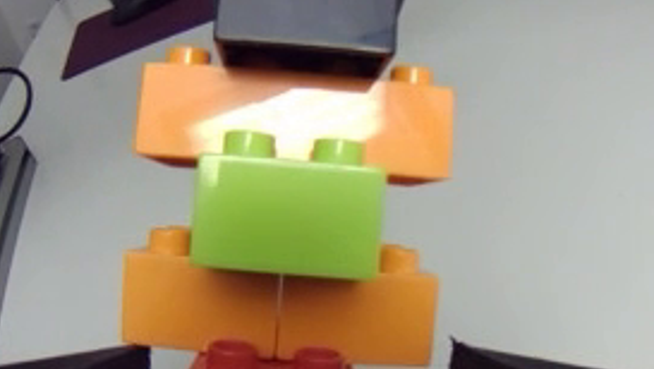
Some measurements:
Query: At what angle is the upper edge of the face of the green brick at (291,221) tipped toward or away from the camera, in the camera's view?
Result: 4 degrees toward the camera
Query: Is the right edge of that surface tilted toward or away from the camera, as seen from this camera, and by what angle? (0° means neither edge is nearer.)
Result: 0 degrees
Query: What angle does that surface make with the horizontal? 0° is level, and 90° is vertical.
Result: 52 degrees
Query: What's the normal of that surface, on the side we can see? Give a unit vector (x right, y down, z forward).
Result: (0.07, 0.00, -1.00)
